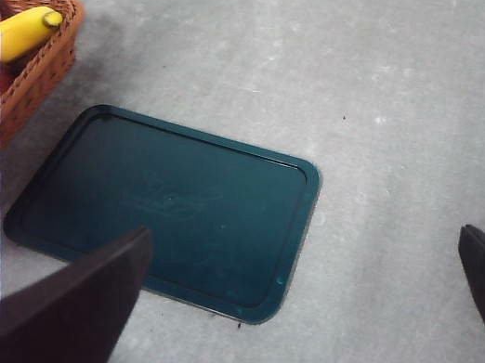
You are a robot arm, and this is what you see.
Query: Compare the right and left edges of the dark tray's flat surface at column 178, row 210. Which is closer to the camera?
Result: The right edge.
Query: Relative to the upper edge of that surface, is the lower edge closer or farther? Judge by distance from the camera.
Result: Closer.
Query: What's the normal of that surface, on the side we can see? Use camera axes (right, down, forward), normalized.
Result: x=-0.08, y=-0.46, z=-0.88
